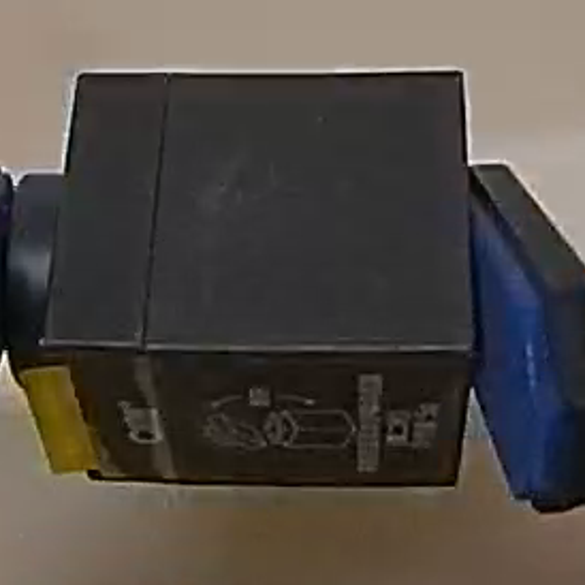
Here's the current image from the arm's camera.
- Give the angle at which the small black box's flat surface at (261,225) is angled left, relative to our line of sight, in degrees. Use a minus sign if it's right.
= 5
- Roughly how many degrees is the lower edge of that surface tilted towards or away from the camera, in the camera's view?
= 39° towards
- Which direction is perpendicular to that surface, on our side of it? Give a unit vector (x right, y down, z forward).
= [-0.05, -0.59, -0.81]
